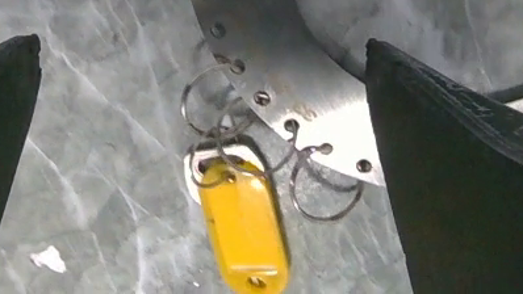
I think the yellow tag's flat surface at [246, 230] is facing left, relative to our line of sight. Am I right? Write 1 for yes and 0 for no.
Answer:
1
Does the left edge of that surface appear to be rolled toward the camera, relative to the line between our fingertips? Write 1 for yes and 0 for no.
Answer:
0
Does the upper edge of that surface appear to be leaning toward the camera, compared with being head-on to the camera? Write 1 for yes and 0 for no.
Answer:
1
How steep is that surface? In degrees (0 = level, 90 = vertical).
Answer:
0°
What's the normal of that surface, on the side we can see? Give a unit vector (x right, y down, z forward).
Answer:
[-0.14, 0.52, -0.84]
